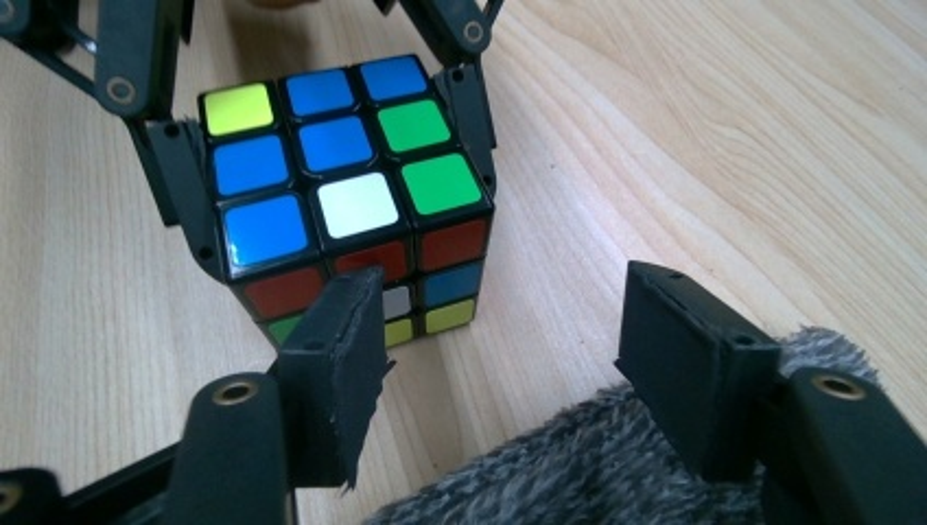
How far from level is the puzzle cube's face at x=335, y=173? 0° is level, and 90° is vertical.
0 degrees
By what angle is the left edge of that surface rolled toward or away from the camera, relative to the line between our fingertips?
4 degrees toward
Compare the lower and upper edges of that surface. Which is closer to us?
lower
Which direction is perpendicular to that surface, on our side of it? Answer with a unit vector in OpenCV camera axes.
x=0.07, y=-0.49, z=-0.87
